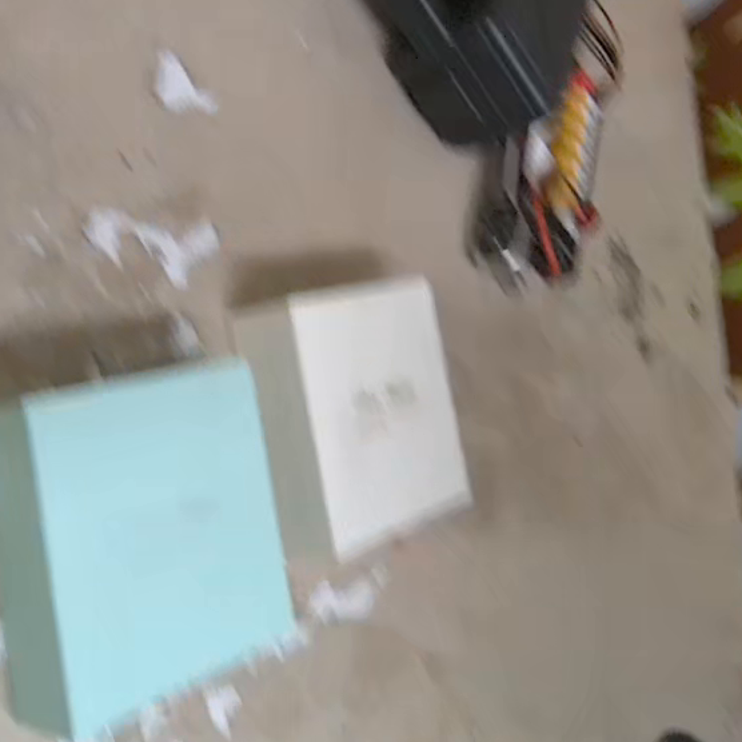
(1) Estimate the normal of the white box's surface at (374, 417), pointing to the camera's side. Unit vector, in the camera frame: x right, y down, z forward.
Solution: x=0.77, y=-0.10, z=-0.63
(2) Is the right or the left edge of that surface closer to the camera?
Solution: left
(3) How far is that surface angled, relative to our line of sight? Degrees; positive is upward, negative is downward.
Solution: 6
